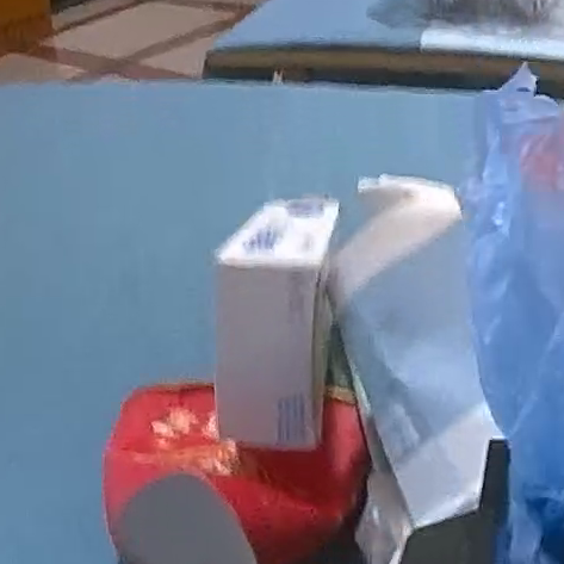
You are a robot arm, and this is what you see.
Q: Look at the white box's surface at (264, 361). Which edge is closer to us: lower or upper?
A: upper
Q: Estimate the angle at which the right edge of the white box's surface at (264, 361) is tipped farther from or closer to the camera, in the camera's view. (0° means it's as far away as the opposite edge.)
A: closer by 15°
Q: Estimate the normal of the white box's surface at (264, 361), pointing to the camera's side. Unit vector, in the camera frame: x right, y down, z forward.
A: x=-0.22, y=0.31, z=-0.93
